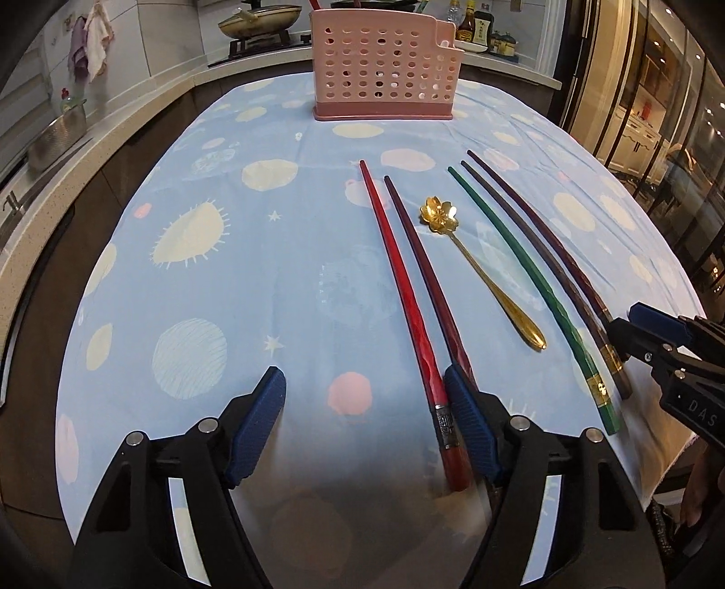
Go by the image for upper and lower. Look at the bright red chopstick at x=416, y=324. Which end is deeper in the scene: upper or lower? the upper end
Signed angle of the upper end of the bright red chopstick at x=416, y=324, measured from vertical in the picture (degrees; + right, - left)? -17
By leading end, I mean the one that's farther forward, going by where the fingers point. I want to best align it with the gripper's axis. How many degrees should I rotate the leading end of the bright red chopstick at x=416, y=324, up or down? turn it down by 41°
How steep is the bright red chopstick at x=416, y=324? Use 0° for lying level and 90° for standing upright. 0°
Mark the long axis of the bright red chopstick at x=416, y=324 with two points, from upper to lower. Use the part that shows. x=360, y=160 and x=460, y=490
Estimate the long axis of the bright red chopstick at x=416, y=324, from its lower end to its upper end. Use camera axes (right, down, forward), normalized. (-0.17, -0.82, 0.55)
